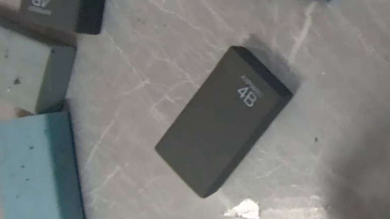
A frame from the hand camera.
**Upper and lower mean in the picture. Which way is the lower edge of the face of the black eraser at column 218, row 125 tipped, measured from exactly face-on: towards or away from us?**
Away from us

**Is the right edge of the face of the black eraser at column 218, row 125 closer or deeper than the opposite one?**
Closer

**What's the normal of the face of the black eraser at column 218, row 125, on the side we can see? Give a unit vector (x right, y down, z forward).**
x=-0.60, y=0.11, z=-0.79

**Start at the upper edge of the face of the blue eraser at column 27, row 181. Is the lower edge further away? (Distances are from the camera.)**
Yes

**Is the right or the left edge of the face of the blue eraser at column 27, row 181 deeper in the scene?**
The left edge

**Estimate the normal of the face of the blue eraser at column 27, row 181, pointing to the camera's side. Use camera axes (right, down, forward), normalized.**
x=-0.58, y=0.09, z=-0.81

